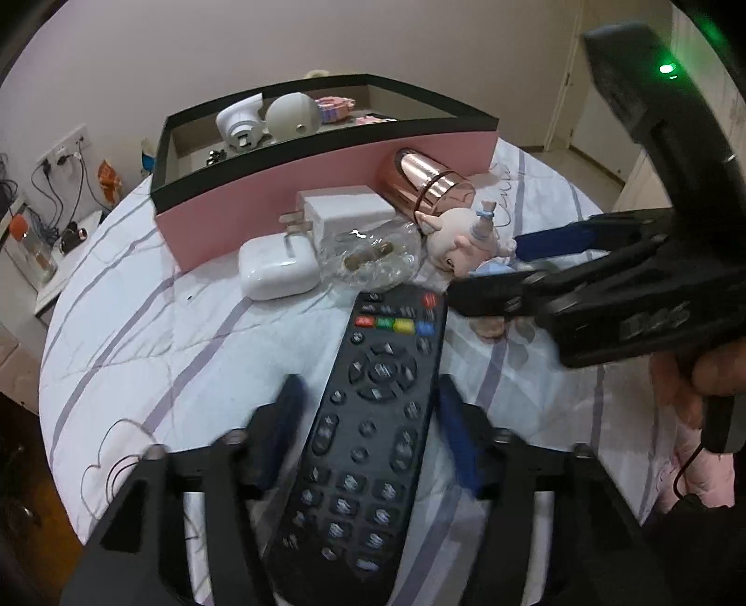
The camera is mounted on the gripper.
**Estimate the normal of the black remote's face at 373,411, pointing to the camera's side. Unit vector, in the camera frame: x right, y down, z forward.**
x=-0.01, y=-0.67, z=-0.74

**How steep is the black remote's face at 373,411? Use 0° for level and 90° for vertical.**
7 degrees.

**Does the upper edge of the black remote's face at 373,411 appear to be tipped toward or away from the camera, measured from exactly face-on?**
Away from the camera.

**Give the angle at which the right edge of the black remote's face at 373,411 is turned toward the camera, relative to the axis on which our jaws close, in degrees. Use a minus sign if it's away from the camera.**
3

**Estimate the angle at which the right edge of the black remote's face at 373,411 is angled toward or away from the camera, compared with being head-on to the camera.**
Toward the camera by 1 degree.

